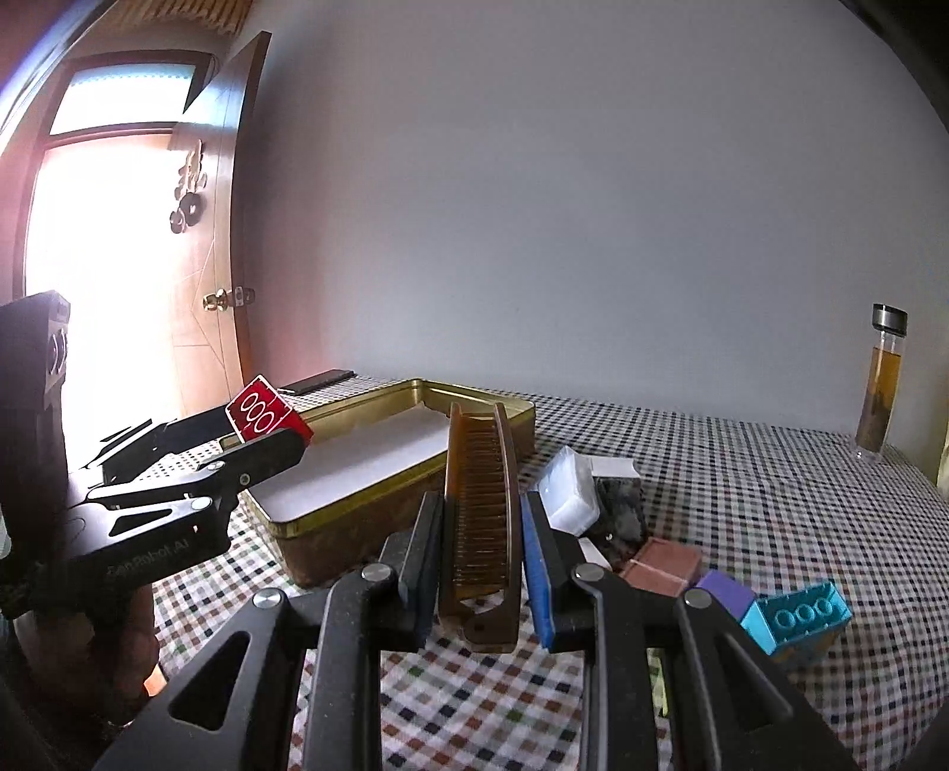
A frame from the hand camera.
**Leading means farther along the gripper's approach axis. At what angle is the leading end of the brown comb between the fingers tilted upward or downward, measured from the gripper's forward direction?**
Up by 31 deg

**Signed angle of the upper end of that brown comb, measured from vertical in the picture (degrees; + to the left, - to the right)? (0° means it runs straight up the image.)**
1

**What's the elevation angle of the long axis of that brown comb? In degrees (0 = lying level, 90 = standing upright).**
27 deg

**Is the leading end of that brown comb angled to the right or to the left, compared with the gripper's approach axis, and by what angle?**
Left by 1 deg

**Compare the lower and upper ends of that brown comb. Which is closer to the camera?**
Lower

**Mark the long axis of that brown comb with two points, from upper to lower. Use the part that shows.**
480,402 and 483,652

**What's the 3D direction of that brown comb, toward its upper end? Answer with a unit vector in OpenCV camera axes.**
x=0.00, y=-0.67, z=0.74

